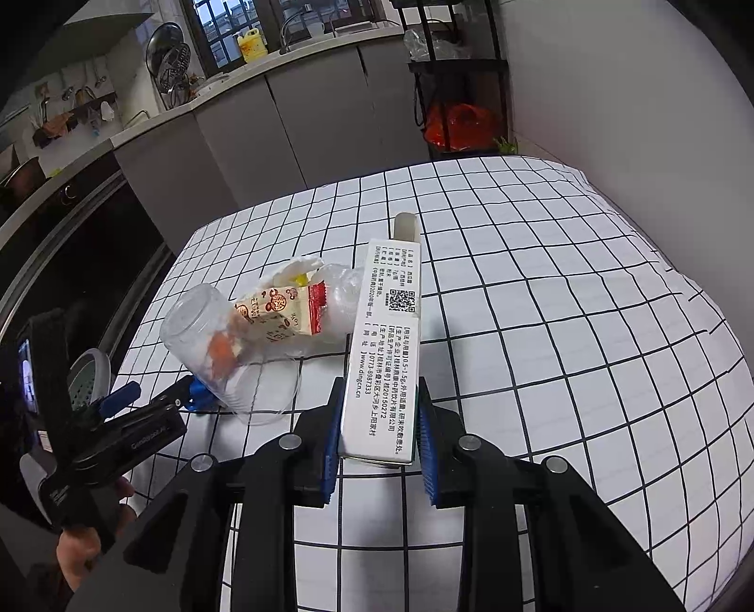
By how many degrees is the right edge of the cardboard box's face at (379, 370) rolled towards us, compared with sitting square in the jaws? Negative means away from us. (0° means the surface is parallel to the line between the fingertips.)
-1
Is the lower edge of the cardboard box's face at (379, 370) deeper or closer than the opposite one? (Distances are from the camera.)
closer
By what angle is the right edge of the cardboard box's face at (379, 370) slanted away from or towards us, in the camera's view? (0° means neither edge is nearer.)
2° away from us
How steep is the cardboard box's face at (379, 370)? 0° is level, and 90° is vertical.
18°
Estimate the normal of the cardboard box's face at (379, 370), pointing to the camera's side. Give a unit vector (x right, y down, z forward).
[0.02, -0.52, -0.85]
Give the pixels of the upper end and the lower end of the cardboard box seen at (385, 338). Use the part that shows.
(396, 212) and (373, 463)
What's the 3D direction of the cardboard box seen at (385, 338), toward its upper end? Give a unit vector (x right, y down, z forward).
[0.10, -0.84, 0.53]
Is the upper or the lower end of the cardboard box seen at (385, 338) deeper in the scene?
the upper end
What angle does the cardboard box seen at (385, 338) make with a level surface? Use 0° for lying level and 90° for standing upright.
9°
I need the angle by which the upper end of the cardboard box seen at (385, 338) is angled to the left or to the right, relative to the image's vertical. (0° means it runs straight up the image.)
5° to the right
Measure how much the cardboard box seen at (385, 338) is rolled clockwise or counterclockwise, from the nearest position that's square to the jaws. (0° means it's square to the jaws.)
7° clockwise
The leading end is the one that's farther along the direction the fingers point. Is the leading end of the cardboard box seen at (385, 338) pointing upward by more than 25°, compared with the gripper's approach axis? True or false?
true
